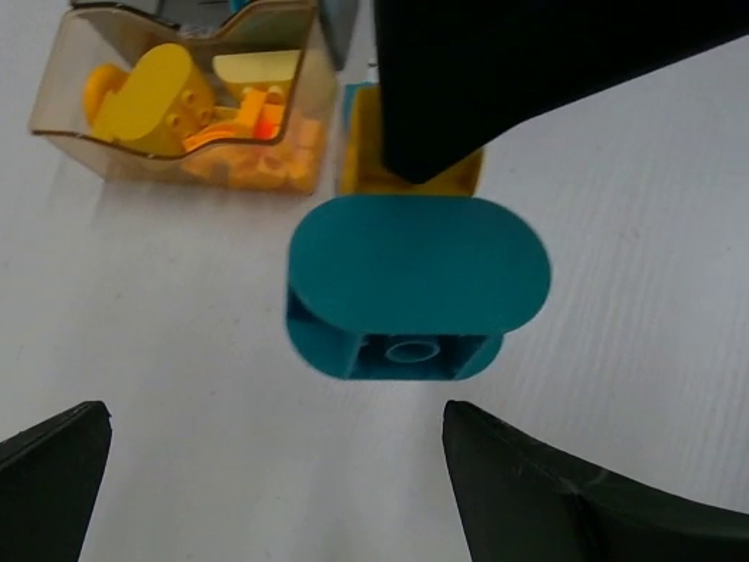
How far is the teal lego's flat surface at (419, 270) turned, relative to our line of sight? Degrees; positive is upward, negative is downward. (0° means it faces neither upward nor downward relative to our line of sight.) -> 30
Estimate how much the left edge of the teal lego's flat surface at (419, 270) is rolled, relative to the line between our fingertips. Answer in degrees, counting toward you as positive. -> -2
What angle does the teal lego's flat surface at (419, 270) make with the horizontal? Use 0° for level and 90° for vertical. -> 19 degrees
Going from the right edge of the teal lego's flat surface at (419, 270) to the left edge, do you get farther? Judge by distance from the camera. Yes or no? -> No
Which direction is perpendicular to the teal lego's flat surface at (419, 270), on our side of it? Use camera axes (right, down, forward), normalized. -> x=0.08, y=-0.48, z=-0.87
